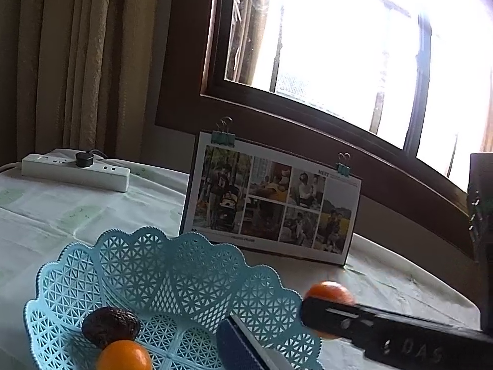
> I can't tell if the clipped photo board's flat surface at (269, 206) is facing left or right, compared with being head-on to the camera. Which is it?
right
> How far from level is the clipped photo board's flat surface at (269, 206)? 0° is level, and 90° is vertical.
72°
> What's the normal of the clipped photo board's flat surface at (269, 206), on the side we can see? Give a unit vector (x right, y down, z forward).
(0.37, 0.06, -0.93)
